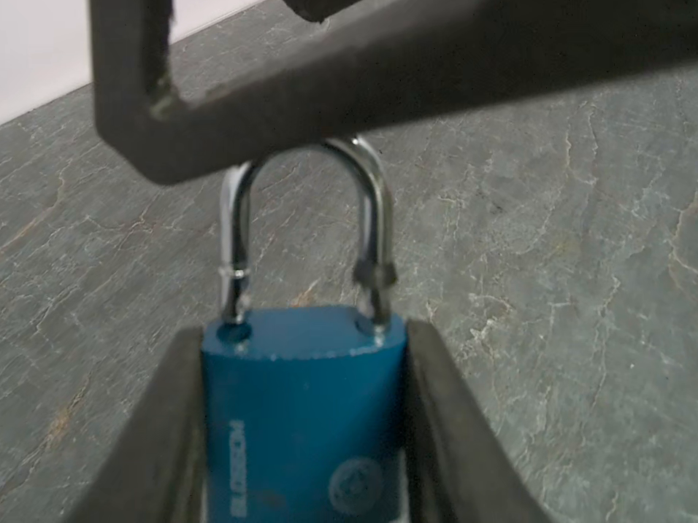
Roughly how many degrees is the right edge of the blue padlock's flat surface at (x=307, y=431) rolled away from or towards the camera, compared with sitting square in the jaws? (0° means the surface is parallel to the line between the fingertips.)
0 degrees
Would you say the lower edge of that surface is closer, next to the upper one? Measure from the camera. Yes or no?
No
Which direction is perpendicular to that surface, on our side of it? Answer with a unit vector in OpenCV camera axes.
x=0.12, y=0.36, z=-0.93
